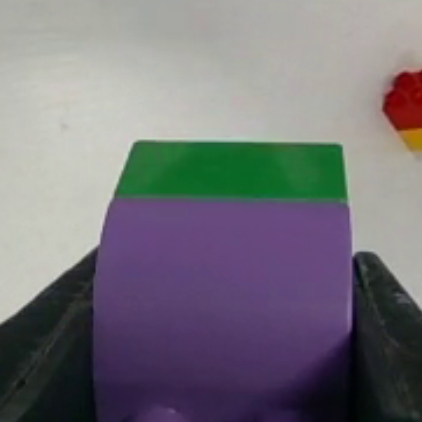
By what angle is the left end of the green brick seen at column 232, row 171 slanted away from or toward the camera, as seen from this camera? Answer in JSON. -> {"direction": "toward", "degrees": 1}
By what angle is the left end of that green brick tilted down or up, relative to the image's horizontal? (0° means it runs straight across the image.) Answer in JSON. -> {"direction": "none", "degrees": 0}
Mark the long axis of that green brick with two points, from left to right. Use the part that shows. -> column 117, row 171 and column 346, row 171
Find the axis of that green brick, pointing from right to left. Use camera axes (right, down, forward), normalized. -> (-1.00, 0.00, 0.00)
